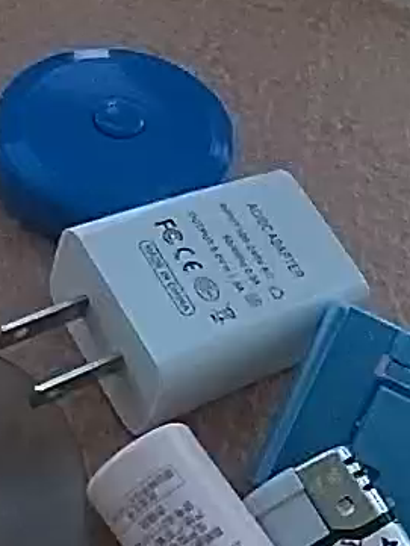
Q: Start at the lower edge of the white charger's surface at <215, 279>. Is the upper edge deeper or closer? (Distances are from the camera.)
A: deeper
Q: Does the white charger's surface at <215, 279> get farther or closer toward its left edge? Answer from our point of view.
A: closer
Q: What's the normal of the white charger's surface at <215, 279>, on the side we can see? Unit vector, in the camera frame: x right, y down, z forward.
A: (0.28, -0.57, -0.78)
